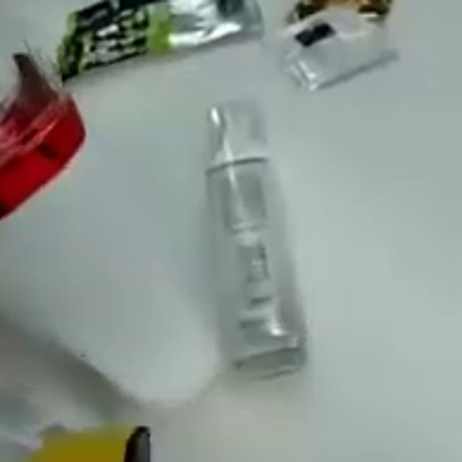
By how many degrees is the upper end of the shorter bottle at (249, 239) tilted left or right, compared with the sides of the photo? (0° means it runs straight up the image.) 7° left.
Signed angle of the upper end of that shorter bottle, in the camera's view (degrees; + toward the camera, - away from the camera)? -41
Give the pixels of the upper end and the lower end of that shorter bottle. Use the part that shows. (234, 102) and (269, 375)
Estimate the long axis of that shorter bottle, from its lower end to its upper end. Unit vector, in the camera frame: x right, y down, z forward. (-0.08, -0.78, 0.62)
